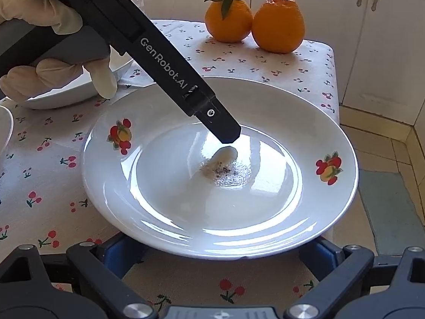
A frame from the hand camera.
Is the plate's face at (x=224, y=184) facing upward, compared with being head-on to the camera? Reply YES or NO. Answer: YES
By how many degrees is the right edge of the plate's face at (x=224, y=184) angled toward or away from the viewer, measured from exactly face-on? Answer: 2° away from the viewer
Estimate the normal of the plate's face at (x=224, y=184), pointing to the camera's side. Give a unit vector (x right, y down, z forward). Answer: x=0.00, y=-0.70, z=-0.71
